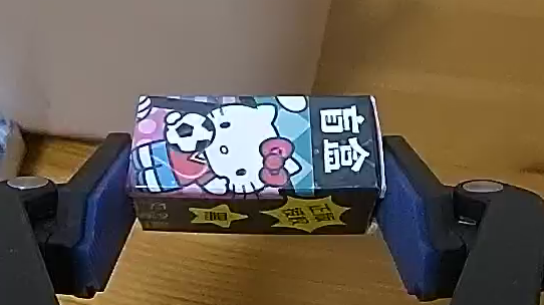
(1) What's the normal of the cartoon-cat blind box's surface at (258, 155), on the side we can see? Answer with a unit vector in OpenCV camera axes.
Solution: [0.04, -0.53, -0.85]
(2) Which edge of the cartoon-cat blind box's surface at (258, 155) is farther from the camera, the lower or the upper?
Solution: Upper
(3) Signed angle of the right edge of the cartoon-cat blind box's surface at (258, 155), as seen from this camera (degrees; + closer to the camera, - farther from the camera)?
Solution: -2
